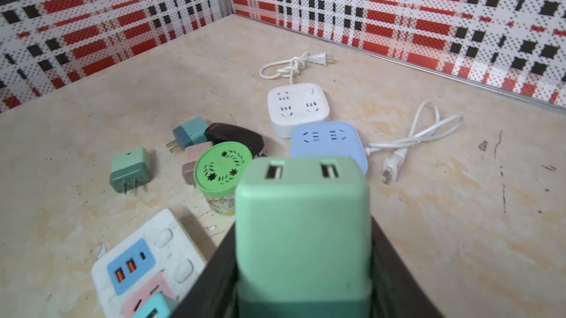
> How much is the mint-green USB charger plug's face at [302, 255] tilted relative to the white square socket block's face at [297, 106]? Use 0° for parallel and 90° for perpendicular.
54°
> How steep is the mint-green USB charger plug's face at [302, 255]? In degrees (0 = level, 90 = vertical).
55°
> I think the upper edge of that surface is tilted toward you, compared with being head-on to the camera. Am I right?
yes
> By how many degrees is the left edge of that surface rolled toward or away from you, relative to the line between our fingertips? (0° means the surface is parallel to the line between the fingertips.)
away from me by 1°
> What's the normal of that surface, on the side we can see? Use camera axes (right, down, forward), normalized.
(-0.08, 0.27, -0.96)
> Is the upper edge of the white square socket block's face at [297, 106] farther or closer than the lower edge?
farther
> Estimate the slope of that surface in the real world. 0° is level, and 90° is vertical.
1°
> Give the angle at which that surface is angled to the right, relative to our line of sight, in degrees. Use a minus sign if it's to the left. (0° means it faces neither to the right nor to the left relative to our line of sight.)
-4
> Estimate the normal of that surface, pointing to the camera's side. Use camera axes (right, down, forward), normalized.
(-0.08, -0.62, -0.78)
